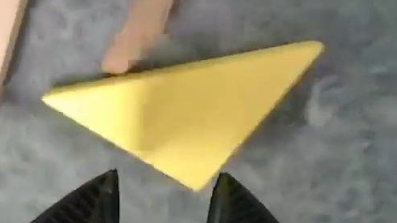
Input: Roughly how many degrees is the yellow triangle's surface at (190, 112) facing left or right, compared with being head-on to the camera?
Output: Right by 4 deg
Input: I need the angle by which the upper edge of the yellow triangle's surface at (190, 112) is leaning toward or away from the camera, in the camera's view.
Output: Toward the camera by 22 deg
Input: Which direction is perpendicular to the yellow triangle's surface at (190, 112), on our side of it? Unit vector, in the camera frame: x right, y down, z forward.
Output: [0.08, 0.37, -0.93]
